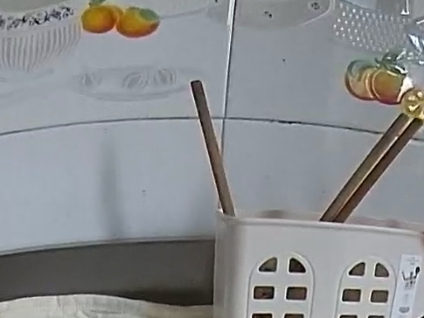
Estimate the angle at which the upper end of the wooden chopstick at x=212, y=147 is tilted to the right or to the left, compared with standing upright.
16° left
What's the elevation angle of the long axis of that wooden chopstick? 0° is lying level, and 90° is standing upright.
72°
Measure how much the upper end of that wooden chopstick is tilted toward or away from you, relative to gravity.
8° away
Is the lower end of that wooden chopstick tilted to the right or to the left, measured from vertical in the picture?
right
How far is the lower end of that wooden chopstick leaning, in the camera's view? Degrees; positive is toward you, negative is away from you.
9
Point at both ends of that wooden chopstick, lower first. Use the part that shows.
x=230, y=216 and x=195, y=79
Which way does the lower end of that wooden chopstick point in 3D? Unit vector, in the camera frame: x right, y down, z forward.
[0.24, 0.96, -0.14]
